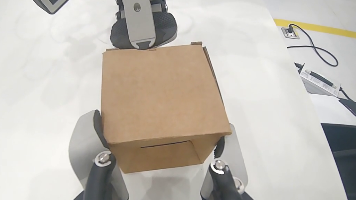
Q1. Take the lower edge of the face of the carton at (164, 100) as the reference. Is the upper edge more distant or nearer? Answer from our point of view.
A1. more distant

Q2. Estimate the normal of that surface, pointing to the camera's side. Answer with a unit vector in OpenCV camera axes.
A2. [0.09, -0.55, -0.83]

